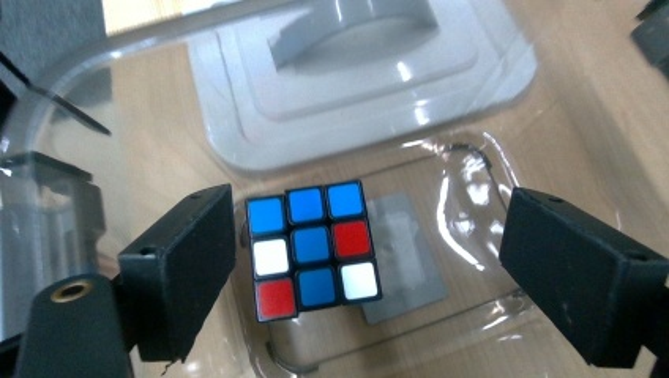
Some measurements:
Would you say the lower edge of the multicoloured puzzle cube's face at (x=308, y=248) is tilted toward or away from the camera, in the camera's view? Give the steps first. Normal (right, down, forward): [-0.01, -0.31, -0.95]
Result: toward the camera
